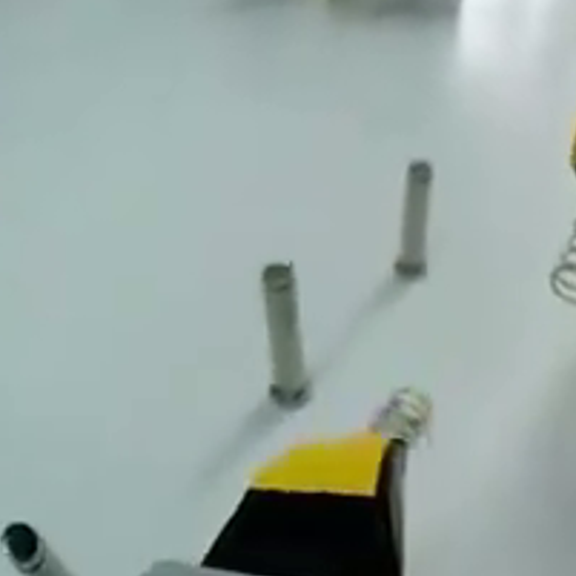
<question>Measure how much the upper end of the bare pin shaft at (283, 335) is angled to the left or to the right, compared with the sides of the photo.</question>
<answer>6 degrees to the left.</answer>
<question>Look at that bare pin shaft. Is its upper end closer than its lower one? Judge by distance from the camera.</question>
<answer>Yep.</answer>
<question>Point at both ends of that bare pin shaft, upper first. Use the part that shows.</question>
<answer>(277, 264) and (293, 405)</answer>
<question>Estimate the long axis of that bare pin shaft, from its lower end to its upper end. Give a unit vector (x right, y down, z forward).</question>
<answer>(-0.04, -0.78, -0.62)</answer>
